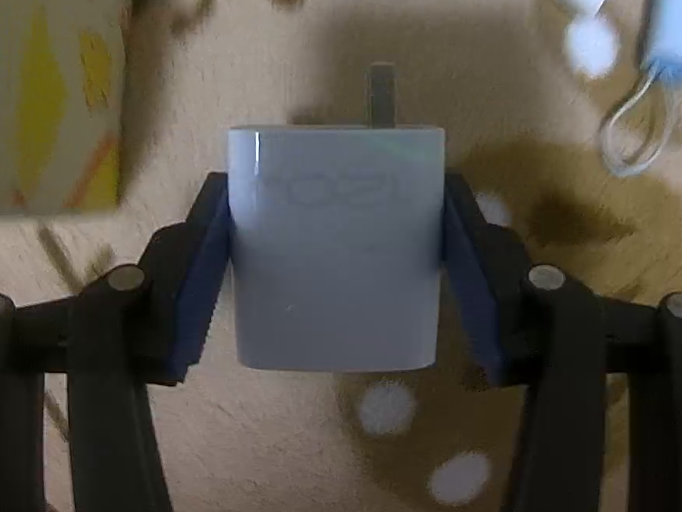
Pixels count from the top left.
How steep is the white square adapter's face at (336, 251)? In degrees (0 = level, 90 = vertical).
10°

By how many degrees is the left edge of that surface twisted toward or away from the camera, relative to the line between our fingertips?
1° away

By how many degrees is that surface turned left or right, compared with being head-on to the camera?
0°

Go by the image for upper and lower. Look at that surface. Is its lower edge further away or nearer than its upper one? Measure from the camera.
further away

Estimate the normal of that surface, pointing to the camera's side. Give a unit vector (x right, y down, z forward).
x=0.00, y=0.29, z=-0.96

